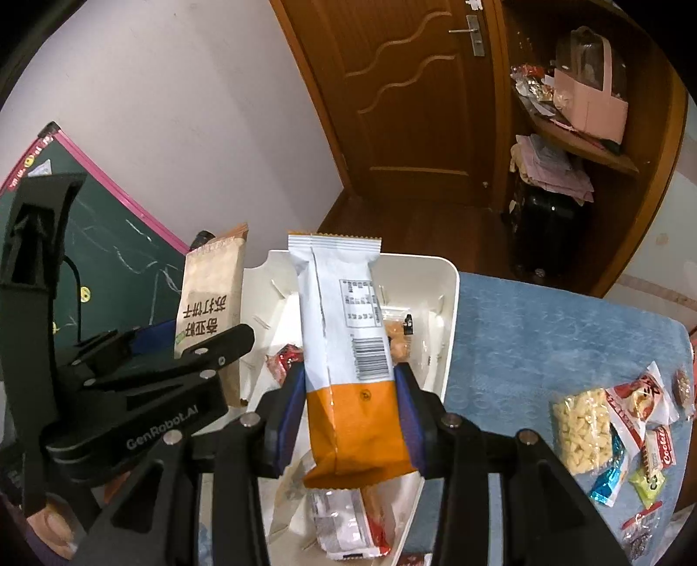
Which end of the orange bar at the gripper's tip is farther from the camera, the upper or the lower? upper
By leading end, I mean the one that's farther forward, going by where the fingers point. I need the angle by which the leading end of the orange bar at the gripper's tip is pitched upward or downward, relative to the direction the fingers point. up by 46 degrees
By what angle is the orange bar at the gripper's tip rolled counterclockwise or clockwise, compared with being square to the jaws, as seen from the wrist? CCW by 9 degrees
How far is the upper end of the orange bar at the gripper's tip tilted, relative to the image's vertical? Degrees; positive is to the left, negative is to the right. 6
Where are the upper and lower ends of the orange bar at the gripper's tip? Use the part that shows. (x=331, y=228) and (x=360, y=488)
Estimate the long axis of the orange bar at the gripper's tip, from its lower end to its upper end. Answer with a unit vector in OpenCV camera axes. [-0.11, -0.84, 0.54]
